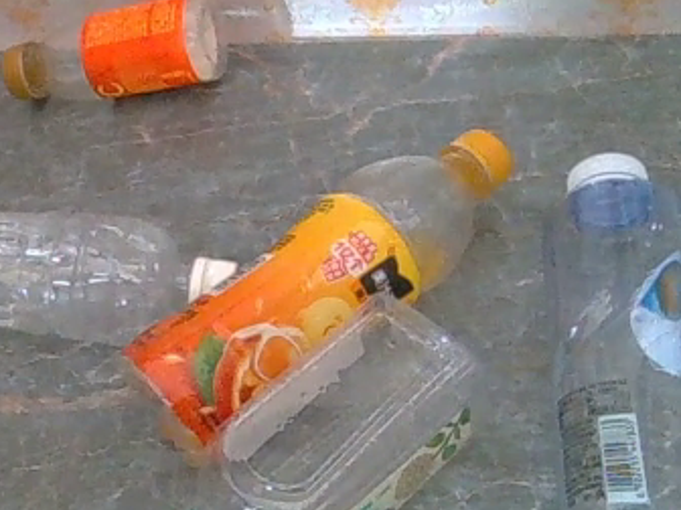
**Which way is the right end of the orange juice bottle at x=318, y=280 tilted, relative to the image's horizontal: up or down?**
up

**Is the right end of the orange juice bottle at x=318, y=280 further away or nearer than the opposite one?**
further away

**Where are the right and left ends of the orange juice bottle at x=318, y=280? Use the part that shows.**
x=506, y=146 and x=146, y=402

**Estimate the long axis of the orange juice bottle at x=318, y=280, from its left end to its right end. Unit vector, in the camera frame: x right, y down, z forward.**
[0.73, -0.53, 0.44]

